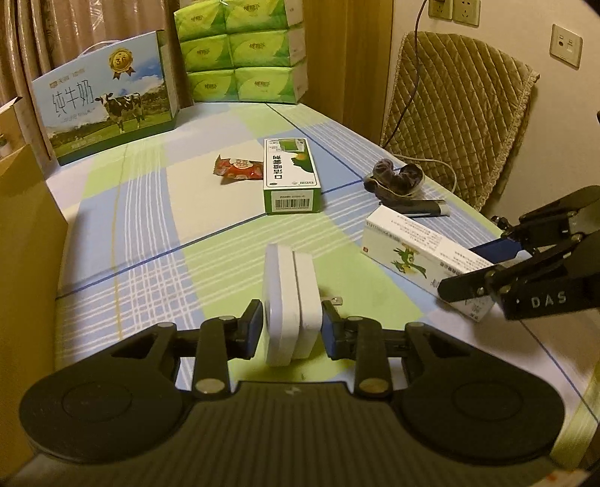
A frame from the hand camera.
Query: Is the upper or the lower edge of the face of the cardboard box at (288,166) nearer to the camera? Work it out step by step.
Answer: Normal (right, down, forward): [0.04, -0.68, -0.73]
Result: the lower edge
